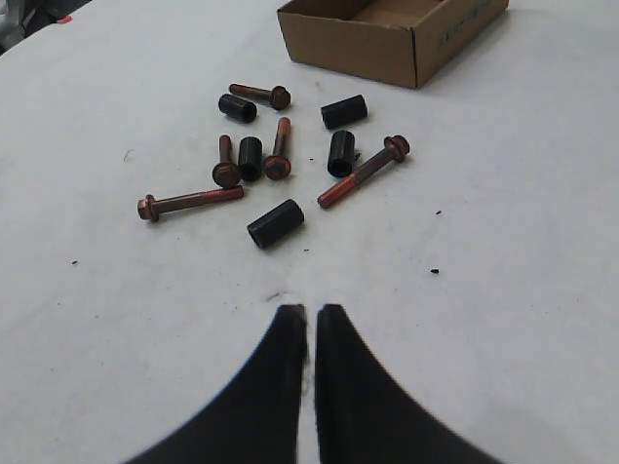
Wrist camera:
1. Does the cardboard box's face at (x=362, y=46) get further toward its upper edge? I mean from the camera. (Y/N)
N
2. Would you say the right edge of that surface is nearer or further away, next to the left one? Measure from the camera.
Nearer
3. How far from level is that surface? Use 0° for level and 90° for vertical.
89 degrees
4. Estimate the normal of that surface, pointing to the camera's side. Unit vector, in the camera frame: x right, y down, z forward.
(-0.64, 0.66, -0.40)
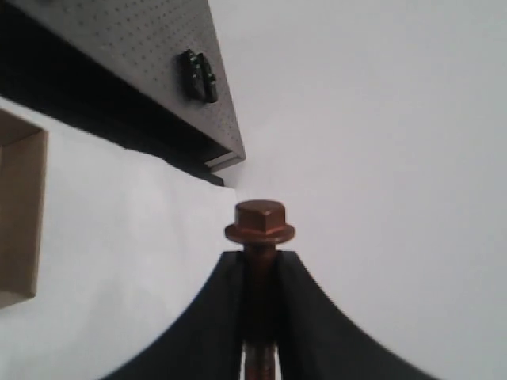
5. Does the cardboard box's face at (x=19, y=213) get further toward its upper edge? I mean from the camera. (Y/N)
Y
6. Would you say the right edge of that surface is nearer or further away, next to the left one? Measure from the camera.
Nearer
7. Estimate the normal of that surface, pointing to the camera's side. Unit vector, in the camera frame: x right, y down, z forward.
(-0.32, -0.32, -0.89)
